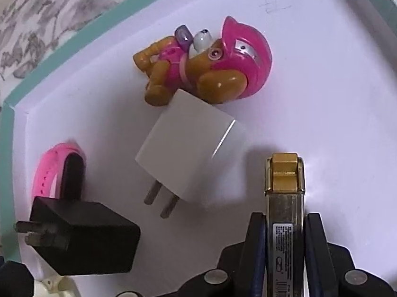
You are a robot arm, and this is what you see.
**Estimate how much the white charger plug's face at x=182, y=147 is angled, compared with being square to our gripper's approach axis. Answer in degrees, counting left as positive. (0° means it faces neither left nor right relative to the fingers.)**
9

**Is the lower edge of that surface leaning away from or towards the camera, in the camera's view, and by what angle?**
16 degrees towards

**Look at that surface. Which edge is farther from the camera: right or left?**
left

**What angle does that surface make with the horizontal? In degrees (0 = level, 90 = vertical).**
2 degrees

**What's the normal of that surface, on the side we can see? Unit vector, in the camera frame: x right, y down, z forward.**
(-0.40, -0.24, -0.88)

